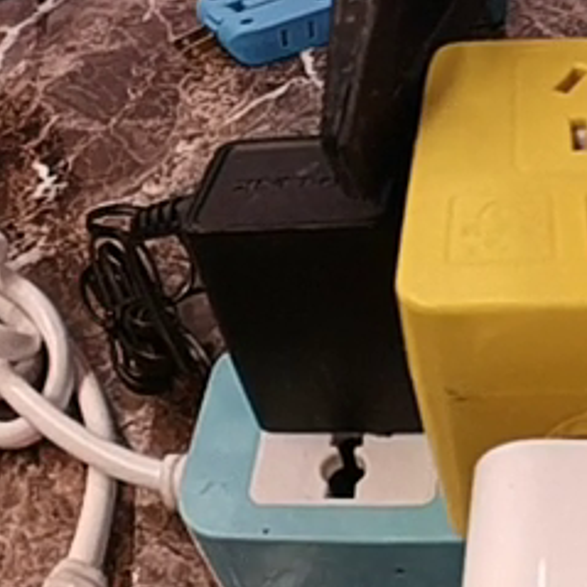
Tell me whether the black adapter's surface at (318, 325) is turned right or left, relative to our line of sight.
left
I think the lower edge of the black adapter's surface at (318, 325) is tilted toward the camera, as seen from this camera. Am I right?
no
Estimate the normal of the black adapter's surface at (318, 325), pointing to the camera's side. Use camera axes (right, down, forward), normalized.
(-0.17, 0.67, -0.72)
